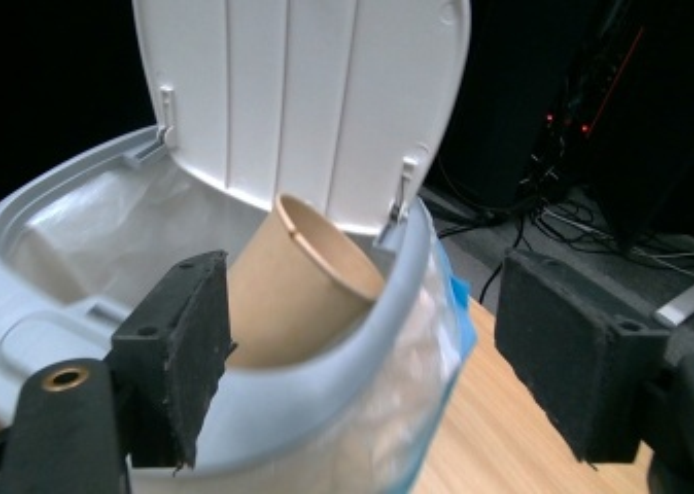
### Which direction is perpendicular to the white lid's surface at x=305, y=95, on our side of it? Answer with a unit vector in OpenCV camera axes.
x=-0.38, y=0.50, z=-0.78

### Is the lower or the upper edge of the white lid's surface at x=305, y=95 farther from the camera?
the lower edge

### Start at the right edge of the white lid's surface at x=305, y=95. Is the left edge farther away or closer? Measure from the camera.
farther away

